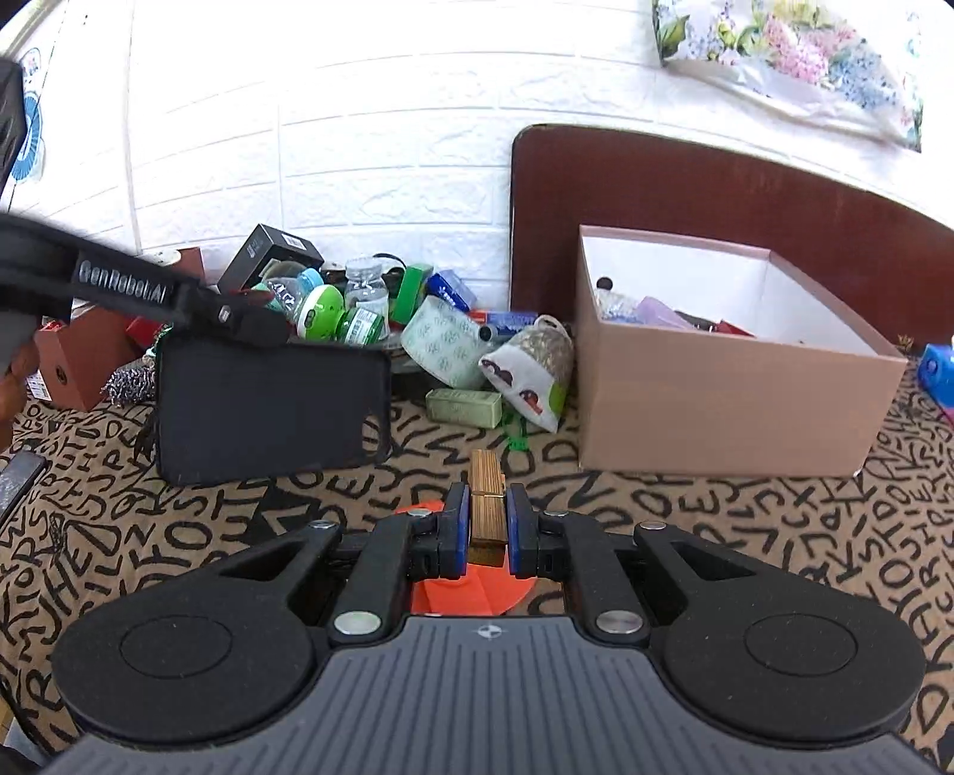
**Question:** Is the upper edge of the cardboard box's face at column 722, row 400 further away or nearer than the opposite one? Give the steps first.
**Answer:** Normal (right, down, forward): (-0.17, 0.54, -0.83)
Result: Nearer

